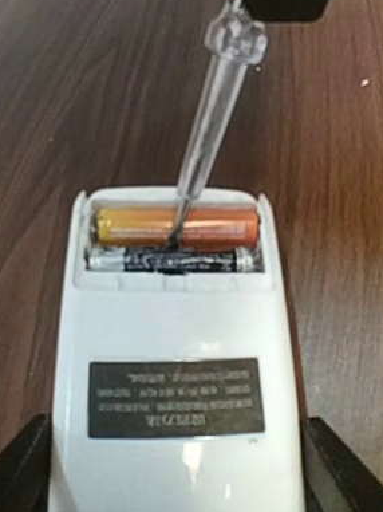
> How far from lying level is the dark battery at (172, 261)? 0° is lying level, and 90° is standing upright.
19°
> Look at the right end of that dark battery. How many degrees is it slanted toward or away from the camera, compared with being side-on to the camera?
4° toward
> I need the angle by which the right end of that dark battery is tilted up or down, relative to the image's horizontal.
2° down
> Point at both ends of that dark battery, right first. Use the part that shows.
(256, 264) and (87, 258)
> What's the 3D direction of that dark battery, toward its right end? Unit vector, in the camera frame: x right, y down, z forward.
(1.00, 0.03, -0.03)
